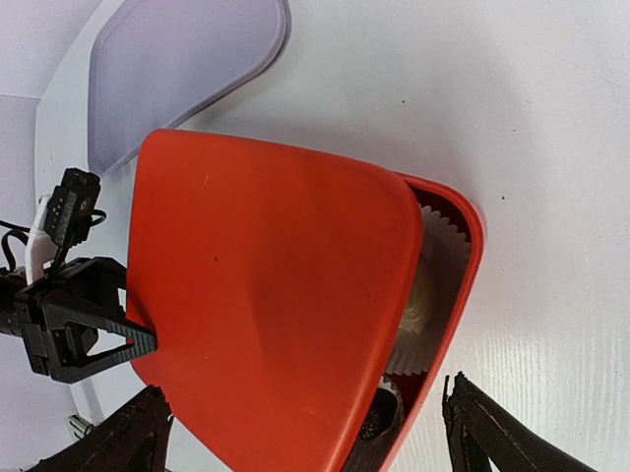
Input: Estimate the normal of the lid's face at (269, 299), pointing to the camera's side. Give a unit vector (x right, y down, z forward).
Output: [-0.54, 0.03, -0.84]
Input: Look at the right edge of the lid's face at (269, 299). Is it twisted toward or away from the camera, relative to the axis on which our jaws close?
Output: Toward.
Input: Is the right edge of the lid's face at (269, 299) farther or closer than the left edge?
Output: Closer.
